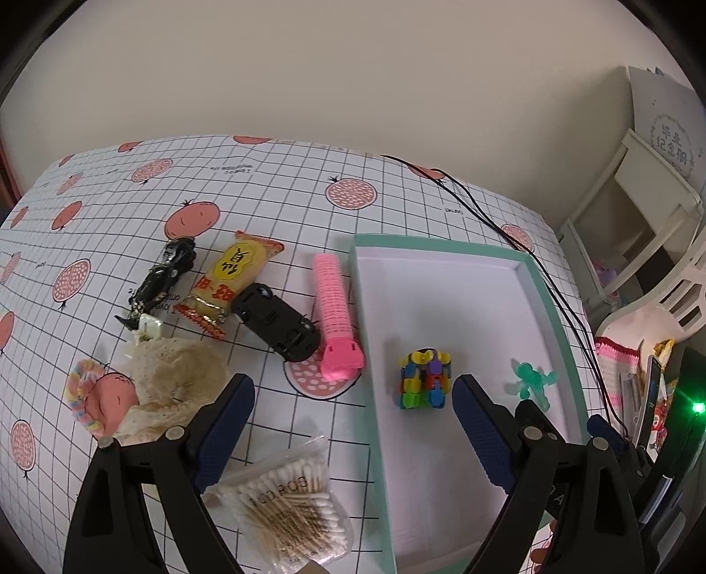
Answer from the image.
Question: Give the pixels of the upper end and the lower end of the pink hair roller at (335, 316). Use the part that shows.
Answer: (322, 253) and (349, 379)

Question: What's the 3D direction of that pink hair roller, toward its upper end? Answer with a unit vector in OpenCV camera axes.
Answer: (-0.21, -0.80, 0.56)

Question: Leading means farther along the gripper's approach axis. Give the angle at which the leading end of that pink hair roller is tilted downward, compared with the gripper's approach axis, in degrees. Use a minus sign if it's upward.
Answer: -43

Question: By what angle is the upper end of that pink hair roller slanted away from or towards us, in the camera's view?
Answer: 31 degrees away

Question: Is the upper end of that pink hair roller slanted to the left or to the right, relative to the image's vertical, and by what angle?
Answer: 12 degrees left

